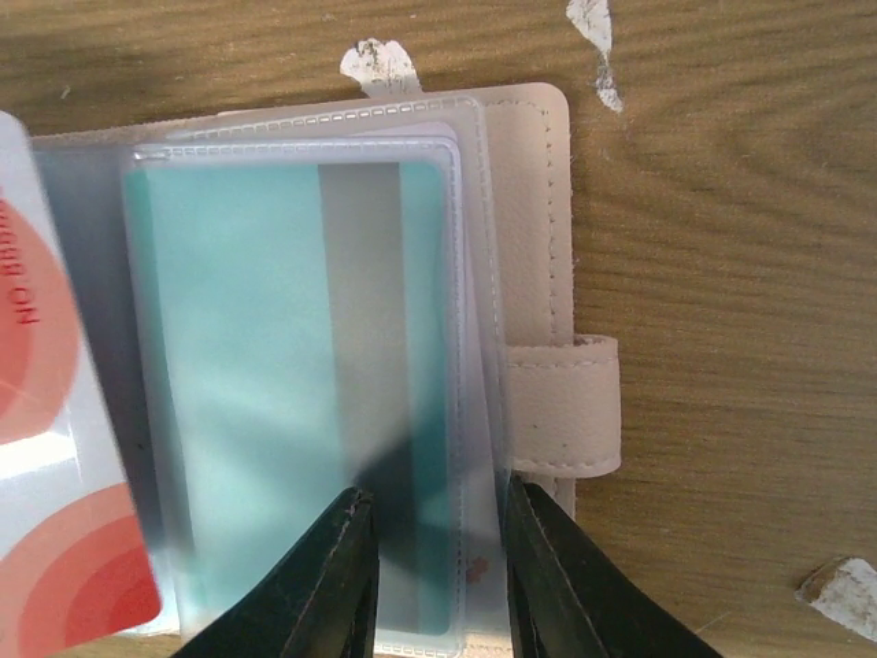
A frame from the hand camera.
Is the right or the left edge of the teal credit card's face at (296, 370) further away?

left

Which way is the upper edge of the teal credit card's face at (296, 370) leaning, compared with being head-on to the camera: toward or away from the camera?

toward

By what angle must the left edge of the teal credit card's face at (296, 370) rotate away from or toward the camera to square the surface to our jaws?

turn it toward the camera by 12 degrees

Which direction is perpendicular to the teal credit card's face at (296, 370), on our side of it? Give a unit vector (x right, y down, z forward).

[-0.21, 0.21, -0.95]

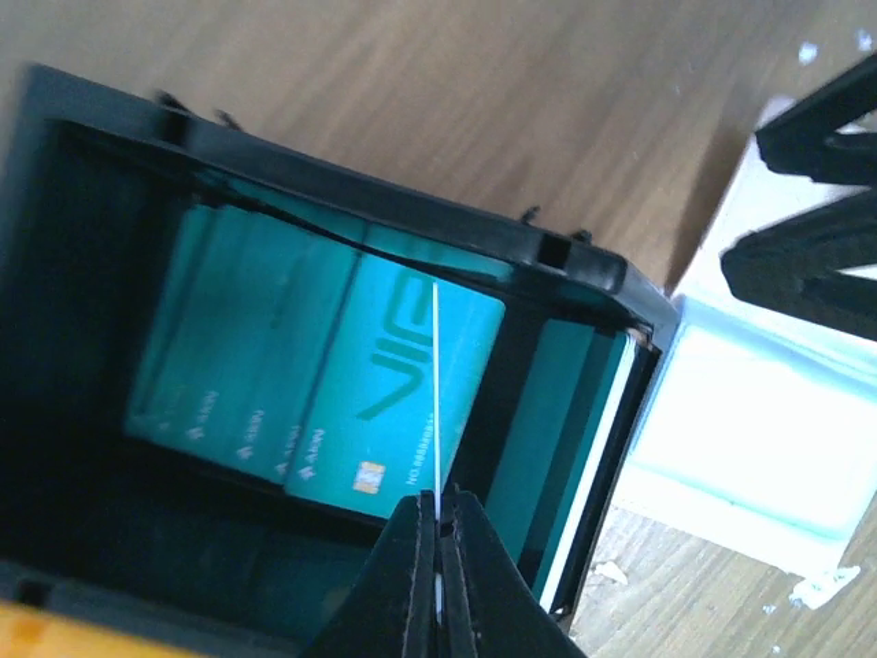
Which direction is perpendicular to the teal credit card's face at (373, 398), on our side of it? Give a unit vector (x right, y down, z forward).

[0.08, 0.07, -0.99]

